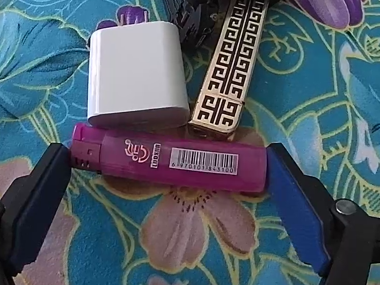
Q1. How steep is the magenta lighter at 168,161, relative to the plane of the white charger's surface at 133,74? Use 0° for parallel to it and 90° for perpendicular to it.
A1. 2 deg

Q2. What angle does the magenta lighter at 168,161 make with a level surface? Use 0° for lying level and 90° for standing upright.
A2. 3 deg

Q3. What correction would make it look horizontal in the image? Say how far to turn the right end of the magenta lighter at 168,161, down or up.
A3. turn it up by 7 deg

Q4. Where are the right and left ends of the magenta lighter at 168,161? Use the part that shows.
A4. 266,170 and 70,145

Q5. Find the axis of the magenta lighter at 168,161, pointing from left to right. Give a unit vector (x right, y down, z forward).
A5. (0.99, 0.12, -0.01)

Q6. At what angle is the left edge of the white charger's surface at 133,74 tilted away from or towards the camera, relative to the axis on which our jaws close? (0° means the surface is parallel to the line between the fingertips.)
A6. away from the camera by 6 deg

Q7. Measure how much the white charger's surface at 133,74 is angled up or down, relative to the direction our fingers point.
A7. up by 42 deg

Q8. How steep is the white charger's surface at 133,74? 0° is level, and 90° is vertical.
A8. 2 deg

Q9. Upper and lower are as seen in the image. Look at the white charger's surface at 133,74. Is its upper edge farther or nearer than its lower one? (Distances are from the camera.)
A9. farther

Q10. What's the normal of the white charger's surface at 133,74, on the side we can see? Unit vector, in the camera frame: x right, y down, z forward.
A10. (-0.01, -0.23, -0.97)

